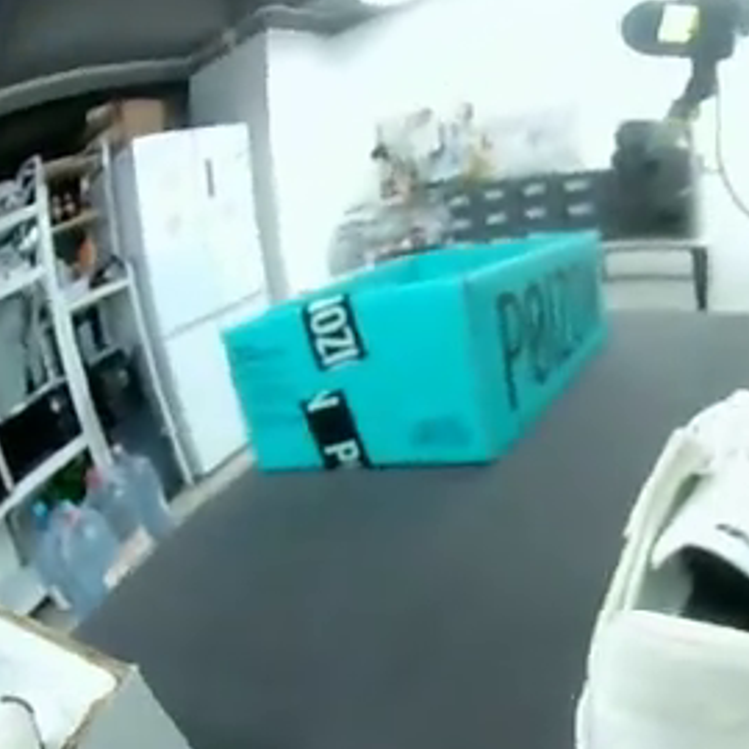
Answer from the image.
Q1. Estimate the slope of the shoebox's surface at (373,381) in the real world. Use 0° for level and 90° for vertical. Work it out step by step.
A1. Normal (right, down, forward): x=-0.52, y=0.33, z=-0.78
Up: x=-0.22, y=-0.95, z=-0.23
Result: 89 degrees

